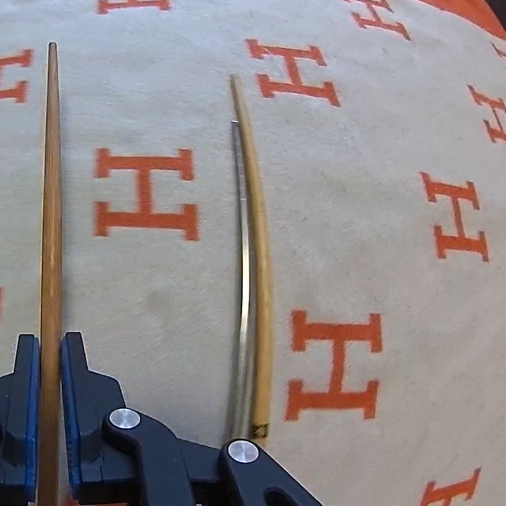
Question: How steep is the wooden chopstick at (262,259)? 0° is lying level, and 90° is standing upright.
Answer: 0°

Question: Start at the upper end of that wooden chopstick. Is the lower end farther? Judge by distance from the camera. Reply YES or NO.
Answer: NO

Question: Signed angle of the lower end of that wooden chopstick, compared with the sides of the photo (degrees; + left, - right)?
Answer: -4

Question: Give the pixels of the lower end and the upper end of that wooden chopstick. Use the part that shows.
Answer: (256,445) and (233,75)

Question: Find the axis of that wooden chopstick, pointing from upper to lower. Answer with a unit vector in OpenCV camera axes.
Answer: (0.06, 0.96, -0.27)

